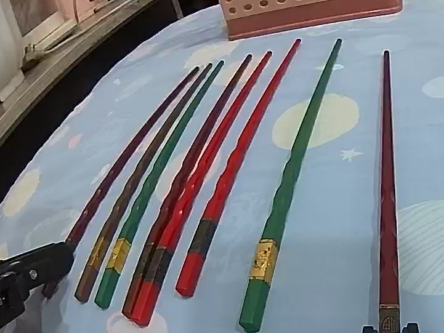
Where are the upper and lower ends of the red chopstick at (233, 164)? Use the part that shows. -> (299, 39) and (182, 295)
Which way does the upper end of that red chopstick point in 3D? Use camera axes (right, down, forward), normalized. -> x=0.32, y=-0.68, z=0.66
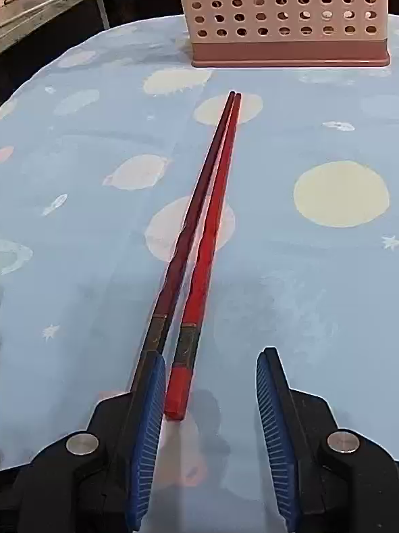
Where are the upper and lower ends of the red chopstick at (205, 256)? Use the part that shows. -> (239, 93) and (172, 419)
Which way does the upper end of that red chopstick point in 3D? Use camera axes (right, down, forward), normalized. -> x=0.16, y=-0.76, z=0.63
